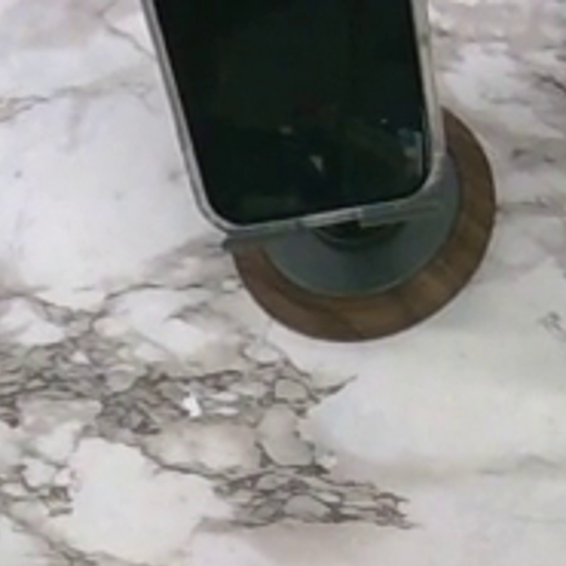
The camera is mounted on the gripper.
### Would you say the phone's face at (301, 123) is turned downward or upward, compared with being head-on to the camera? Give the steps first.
Normal (right, down, forward): [-0.10, 0.45, -0.89]
Result: down

